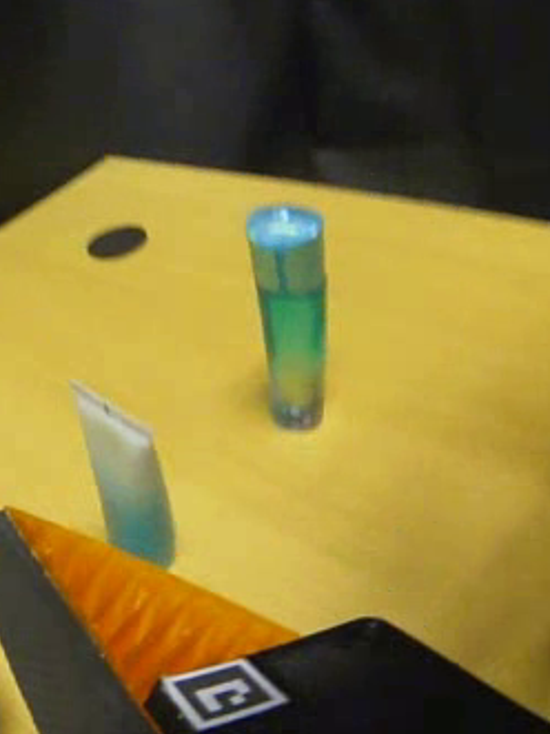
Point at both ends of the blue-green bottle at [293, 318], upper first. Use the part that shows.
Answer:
[282, 206] and [294, 430]
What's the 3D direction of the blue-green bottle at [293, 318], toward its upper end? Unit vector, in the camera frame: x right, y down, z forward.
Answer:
x=-0.05, y=-0.67, z=-0.74
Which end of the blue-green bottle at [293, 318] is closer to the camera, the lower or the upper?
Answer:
The upper end
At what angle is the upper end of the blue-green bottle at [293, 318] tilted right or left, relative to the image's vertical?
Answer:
3° left
